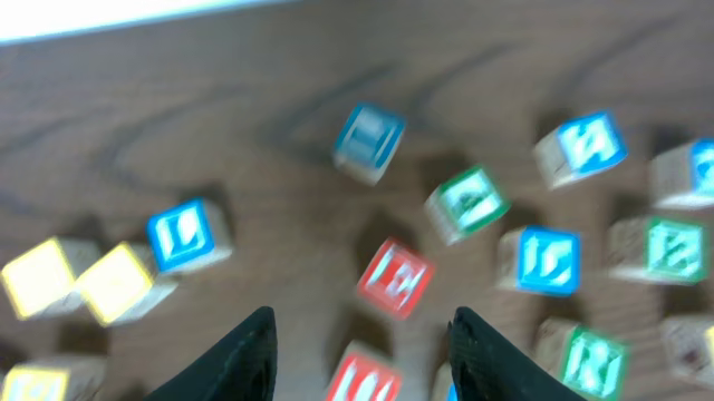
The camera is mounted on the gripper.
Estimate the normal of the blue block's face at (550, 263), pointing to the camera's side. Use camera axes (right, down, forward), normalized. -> [-0.03, -0.21, -0.98]
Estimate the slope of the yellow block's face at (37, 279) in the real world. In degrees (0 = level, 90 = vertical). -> 1 degree
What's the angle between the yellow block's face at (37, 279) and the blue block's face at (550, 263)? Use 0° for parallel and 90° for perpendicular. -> 2 degrees
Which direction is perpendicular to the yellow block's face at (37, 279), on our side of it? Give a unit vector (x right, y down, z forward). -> [0.01, -0.20, -0.98]
